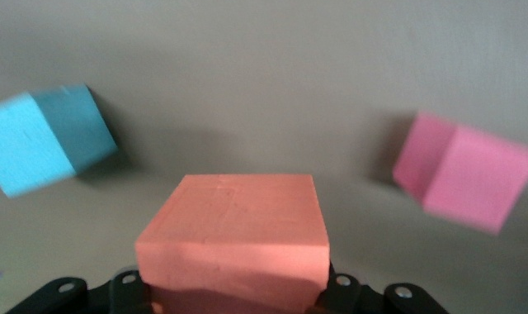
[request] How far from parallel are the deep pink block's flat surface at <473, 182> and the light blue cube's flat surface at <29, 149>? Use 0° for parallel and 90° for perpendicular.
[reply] 1°
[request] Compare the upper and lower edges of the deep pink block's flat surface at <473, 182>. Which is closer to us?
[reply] Upper
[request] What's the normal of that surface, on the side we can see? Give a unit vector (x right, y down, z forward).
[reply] (-0.04, 0.33, -0.94)
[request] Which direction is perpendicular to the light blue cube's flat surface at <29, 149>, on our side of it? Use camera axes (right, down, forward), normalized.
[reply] (-0.03, 0.33, -0.94)
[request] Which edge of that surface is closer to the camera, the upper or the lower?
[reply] Upper
